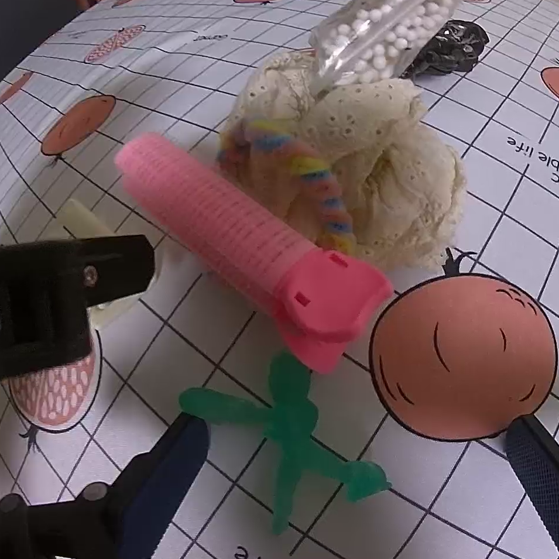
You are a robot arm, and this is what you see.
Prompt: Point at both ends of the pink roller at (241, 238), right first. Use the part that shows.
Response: (358, 336) and (128, 140)

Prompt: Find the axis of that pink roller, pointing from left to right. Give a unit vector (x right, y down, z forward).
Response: x=0.73, y=0.62, z=-0.29

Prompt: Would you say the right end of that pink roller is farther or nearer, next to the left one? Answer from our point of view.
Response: Nearer

